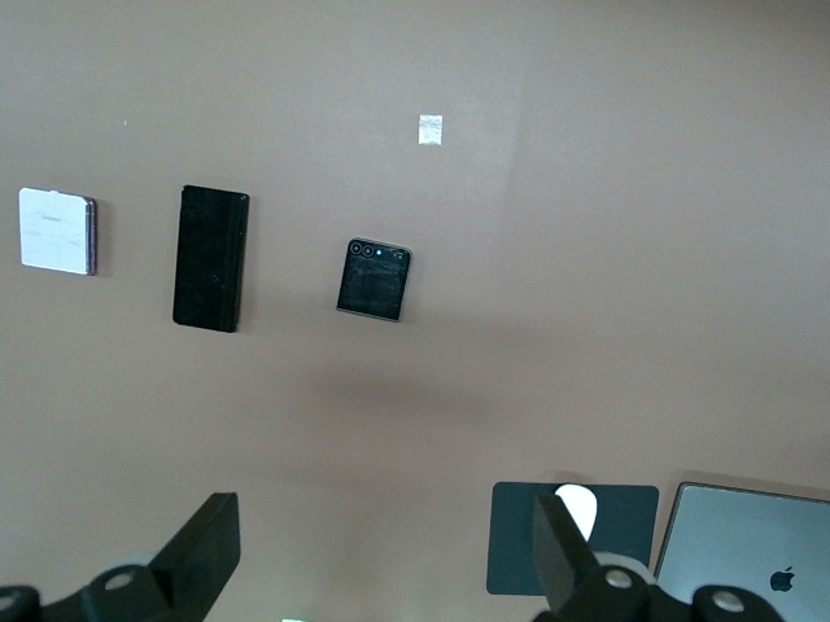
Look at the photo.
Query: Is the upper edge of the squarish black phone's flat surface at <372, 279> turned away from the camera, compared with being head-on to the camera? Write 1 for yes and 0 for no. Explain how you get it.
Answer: Normal (right, down, forward): x=-0.03, y=0.20, z=-0.98
Result: 0
